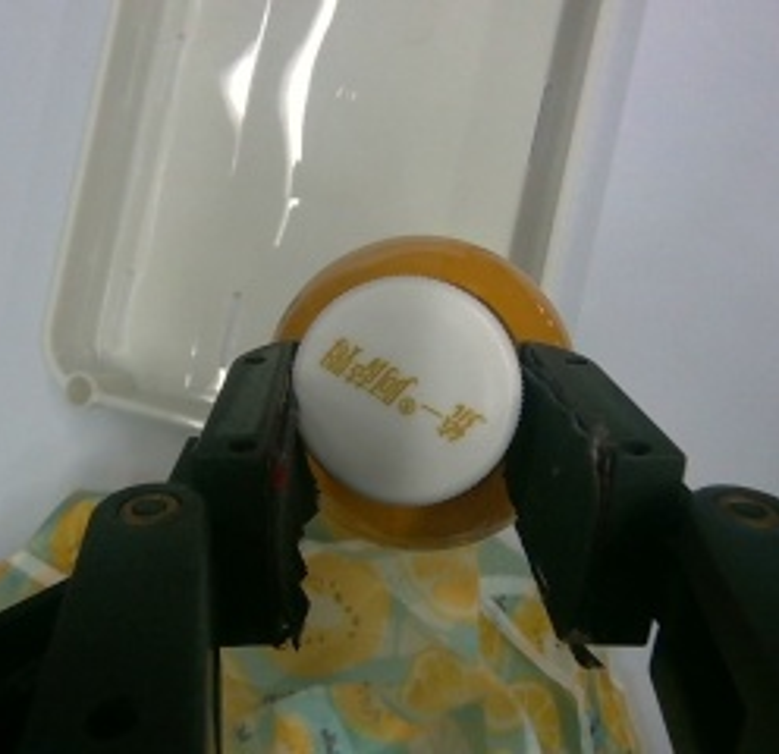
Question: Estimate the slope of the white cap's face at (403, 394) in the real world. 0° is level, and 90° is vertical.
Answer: 1°.

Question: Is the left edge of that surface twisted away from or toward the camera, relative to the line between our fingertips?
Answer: Away from the camera.

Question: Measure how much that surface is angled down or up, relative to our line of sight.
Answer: Down by 1°.

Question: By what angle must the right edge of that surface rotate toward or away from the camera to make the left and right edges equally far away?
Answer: Turn it away from the camera by 4°.

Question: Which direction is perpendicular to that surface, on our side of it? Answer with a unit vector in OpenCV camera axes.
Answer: x=-0.09, y=-0.01, z=-1.00

